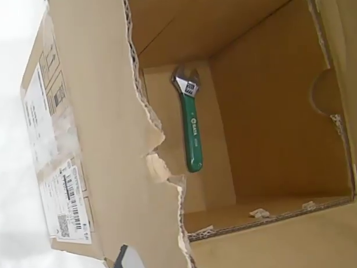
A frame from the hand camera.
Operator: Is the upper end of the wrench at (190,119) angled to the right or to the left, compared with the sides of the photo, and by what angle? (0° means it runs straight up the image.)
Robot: 6° to the left
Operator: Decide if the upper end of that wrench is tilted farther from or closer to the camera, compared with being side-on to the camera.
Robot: Farther from the camera
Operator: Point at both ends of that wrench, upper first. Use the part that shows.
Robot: (183,64) and (195,172)
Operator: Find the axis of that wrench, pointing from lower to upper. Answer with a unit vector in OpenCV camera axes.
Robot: (-0.14, -0.96, 0.22)
